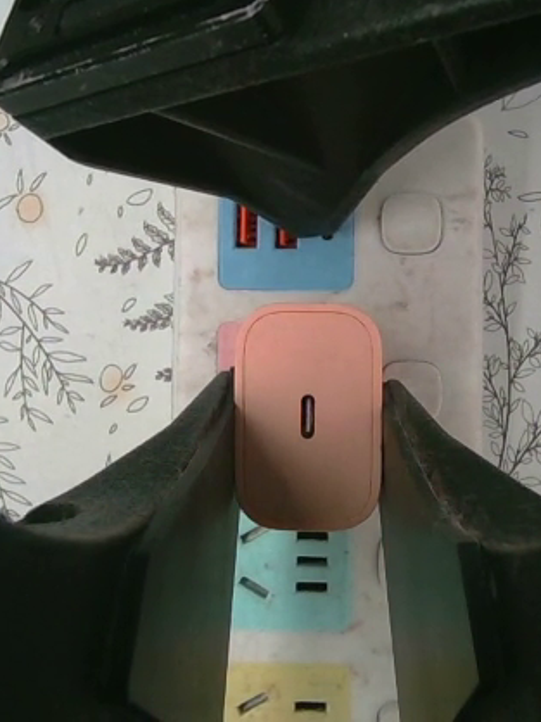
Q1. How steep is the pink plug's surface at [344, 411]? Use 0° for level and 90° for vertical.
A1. 1 deg.

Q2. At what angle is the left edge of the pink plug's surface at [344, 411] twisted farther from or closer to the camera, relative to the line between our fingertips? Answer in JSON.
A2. {"direction": "farther", "degrees": 2}

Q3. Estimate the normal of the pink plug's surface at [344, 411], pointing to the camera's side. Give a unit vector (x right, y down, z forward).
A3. [-0.10, 0.04, -0.99]

